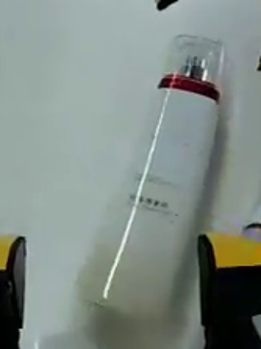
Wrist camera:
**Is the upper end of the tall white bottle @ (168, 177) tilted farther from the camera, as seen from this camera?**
Yes

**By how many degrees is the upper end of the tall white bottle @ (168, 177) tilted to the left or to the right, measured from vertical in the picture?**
16 degrees right

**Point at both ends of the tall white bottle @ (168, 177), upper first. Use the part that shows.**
(203, 38) and (123, 313)

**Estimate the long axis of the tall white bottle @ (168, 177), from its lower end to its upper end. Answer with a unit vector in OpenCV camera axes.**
x=0.30, y=-0.88, z=0.38

